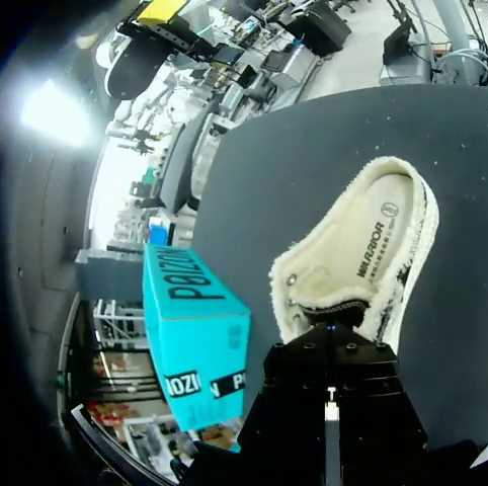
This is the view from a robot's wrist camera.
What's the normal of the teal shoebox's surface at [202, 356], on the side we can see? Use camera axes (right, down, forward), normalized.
[0.47, 0.22, -0.86]
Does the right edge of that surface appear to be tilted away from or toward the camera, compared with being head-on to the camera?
Away.
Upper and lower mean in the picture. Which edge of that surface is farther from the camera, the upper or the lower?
Lower.
